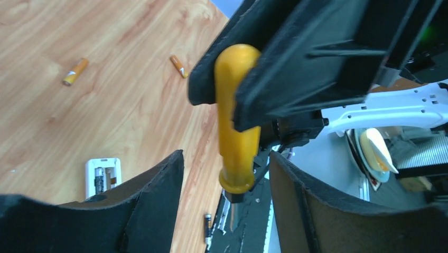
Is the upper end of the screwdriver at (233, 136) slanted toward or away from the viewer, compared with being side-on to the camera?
toward
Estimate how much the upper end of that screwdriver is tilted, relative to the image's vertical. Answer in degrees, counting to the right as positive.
-4
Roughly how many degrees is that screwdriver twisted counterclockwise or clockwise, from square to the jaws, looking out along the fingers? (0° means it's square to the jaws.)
CCW by 5 degrees
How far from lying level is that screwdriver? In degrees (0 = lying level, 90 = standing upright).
39 degrees
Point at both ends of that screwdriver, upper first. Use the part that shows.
(226, 44) and (240, 231)
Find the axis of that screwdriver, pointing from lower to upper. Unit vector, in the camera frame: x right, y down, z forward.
x=-0.08, y=-0.78, z=-0.62
